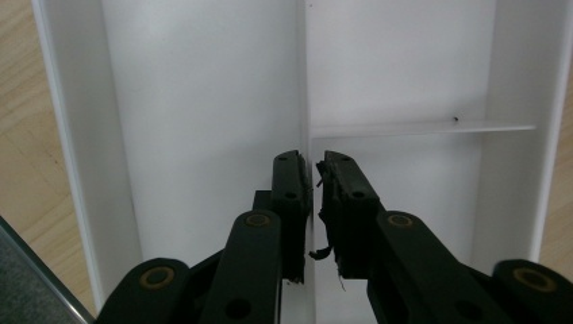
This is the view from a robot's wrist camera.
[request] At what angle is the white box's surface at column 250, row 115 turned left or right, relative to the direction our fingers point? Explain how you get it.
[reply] Normal (right, down, forward): [0.01, 0.22, -0.98]
Fingers: [0.00, -0.30, 0.95]
Result: 0°.
